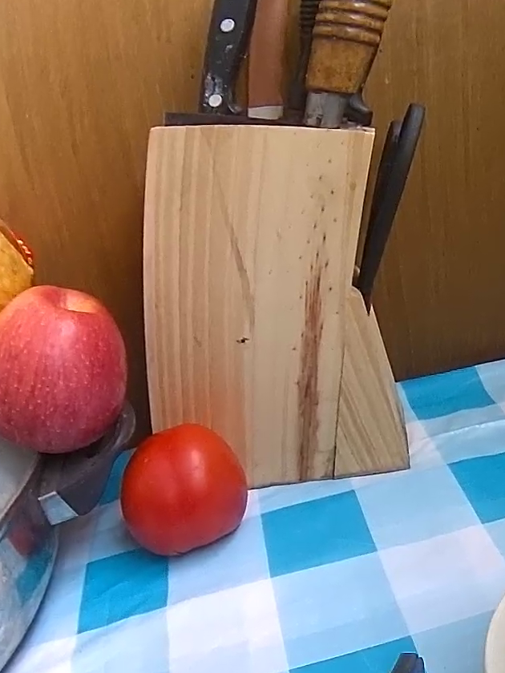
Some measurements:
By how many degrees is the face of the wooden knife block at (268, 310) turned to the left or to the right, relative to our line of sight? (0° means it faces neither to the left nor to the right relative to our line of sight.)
to the left by 9°
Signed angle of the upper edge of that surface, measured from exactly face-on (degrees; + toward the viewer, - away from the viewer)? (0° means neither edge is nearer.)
19
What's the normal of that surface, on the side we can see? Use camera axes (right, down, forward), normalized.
[-0.16, 0.37, -0.92]
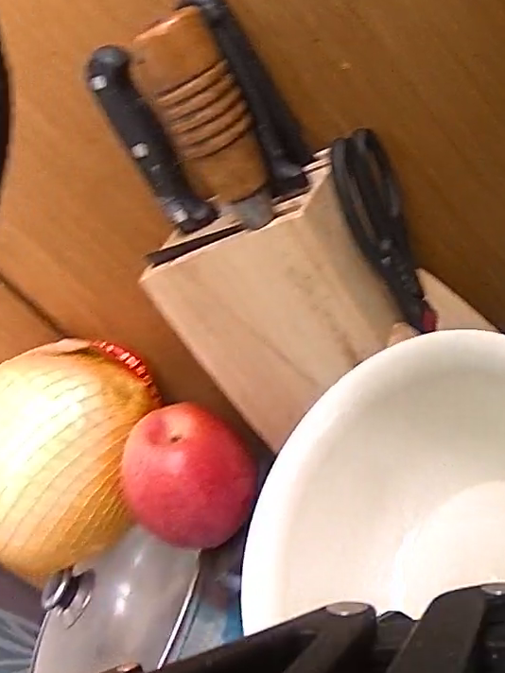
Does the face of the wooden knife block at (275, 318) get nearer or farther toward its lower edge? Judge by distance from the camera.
farther
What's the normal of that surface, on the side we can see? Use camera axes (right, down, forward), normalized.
[-0.34, 0.66, -0.67]
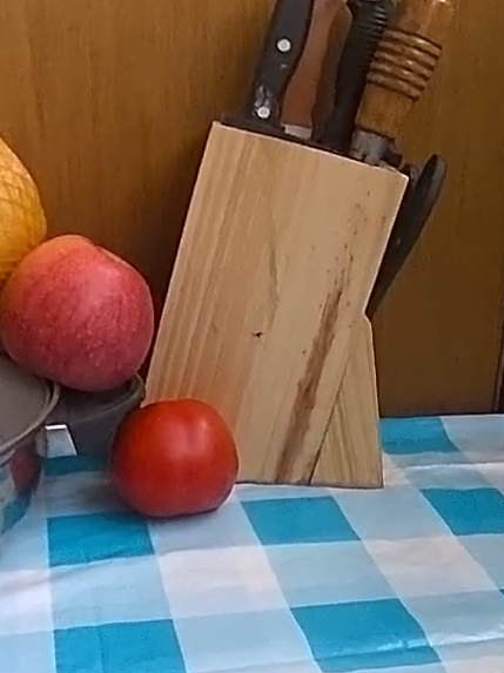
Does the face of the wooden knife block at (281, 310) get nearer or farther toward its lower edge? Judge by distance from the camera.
farther
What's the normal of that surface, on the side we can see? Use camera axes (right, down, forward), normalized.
[0.01, 0.26, -0.96]
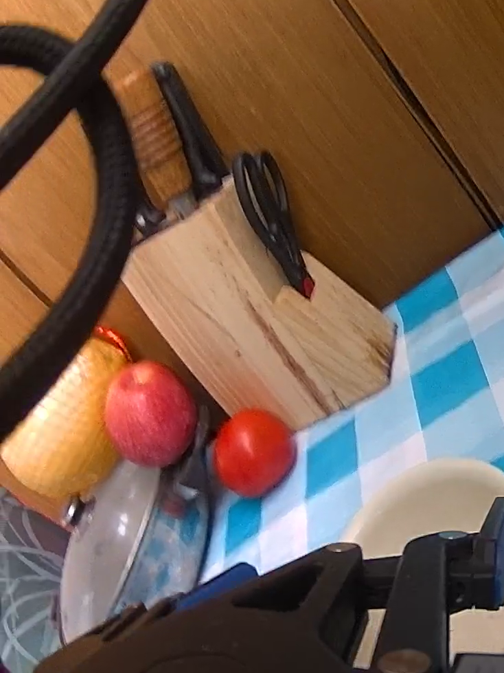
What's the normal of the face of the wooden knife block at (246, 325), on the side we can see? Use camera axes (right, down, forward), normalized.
[-0.30, 0.64, -0.71]
